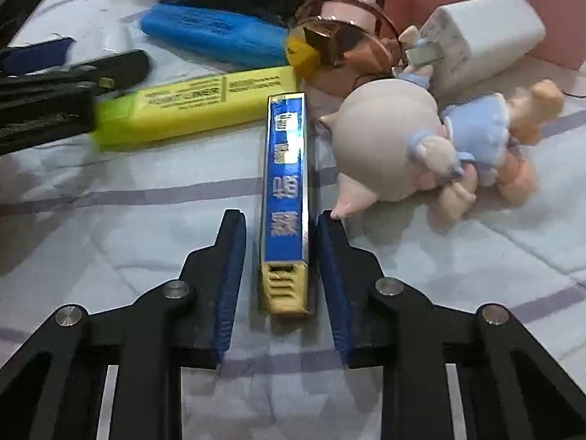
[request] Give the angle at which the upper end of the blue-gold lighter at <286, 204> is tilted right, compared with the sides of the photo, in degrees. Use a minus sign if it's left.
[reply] 1
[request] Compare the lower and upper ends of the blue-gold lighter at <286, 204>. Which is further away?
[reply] The upper end.
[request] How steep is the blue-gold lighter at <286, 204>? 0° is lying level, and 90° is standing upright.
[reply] 1 degree.
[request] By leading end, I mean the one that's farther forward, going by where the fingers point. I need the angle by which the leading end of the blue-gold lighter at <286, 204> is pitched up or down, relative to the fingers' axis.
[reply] 43 degrees up.
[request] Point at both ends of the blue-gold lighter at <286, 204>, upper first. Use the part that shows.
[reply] <288, 93> and <283, 315>
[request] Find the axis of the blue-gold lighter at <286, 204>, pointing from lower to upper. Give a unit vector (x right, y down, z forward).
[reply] x=0.02, y=-0.95, z=0.32
